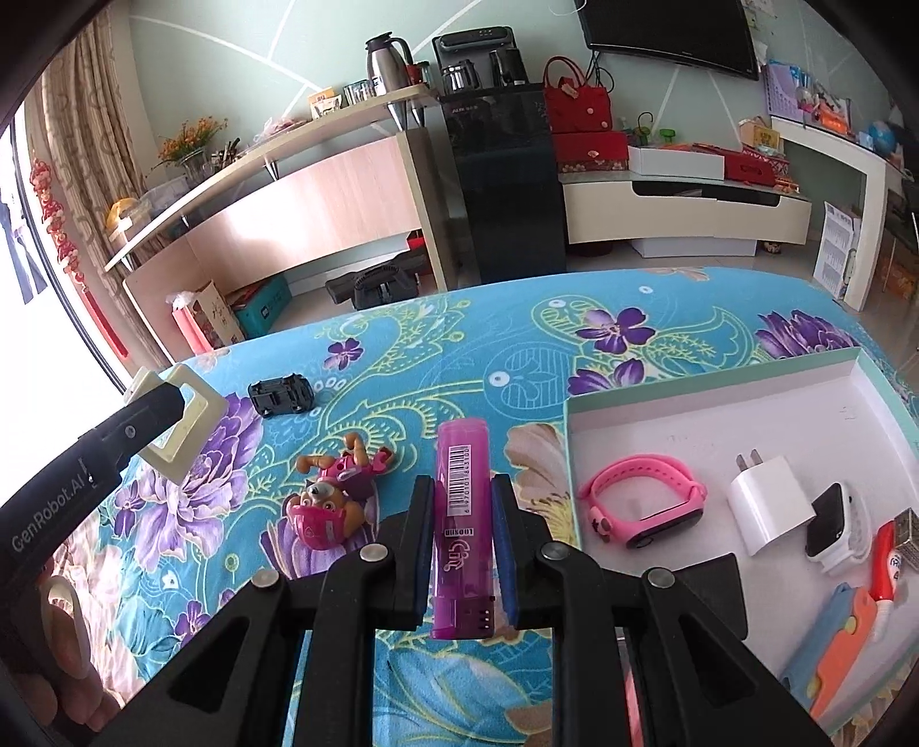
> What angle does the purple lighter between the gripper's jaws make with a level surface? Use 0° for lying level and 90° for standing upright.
8 degrees
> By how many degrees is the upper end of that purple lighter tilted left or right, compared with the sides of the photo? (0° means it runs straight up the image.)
0 degrees
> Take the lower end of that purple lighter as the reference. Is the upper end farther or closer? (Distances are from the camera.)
Farther
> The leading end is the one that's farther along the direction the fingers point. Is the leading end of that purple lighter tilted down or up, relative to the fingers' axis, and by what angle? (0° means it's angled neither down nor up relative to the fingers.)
39 degrees up
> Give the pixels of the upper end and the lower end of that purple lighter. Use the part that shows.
(463,418) and (461,639)
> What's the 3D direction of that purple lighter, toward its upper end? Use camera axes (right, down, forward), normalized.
[0.01, -0.77, 0.64]
